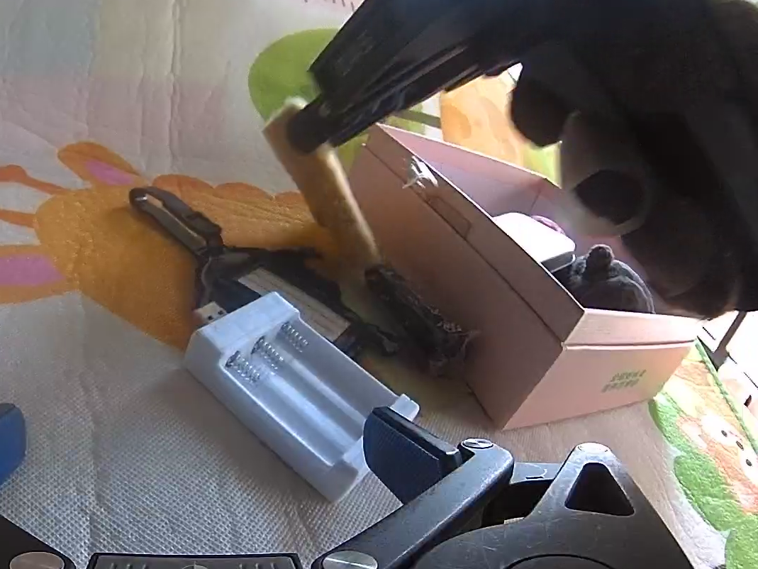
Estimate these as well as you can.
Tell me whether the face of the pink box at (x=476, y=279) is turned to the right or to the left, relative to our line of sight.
to the left

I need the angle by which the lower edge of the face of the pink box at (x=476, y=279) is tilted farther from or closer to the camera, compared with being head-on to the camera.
8 deg closer to the camera

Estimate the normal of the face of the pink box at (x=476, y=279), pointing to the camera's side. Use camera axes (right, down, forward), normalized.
x=-0.77, y=-0.10, z=-0.63

